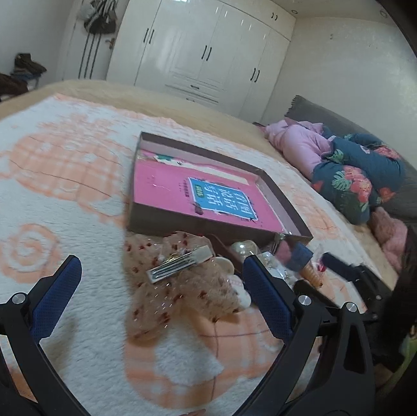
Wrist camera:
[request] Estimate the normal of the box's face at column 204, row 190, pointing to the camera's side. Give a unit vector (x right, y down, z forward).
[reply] [0.42, -0.74, -0.53]
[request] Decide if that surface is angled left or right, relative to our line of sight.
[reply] Right
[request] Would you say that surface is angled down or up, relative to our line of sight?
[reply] Up
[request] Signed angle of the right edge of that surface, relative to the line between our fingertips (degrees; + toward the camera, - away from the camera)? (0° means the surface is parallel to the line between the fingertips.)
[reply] -16
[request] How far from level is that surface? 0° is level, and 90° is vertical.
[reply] 1 deg
